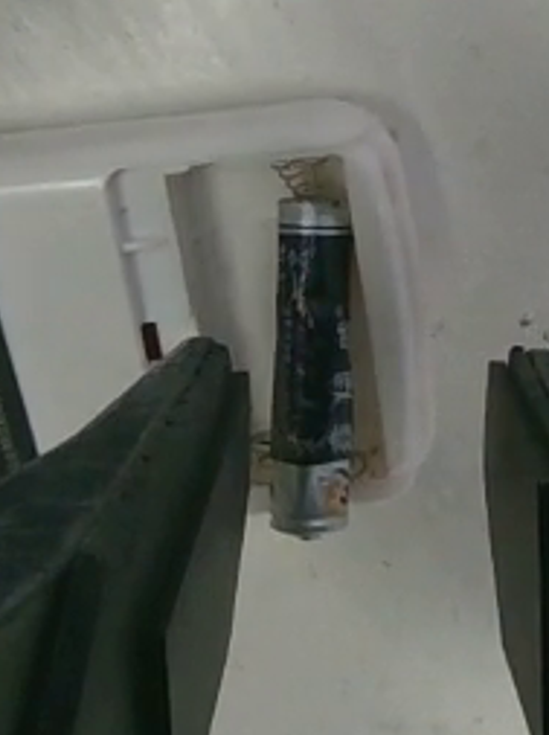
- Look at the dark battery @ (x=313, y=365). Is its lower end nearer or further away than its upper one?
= further away
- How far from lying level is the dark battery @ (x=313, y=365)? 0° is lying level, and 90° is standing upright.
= 14 degrees
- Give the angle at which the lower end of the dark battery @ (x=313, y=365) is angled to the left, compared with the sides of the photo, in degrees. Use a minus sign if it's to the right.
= 0
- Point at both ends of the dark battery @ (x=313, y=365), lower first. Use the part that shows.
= (x=313, y=536) and (x=314, y=198)
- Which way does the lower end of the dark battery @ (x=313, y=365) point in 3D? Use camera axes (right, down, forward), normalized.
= x=0.01, y=0.97, z=0.24
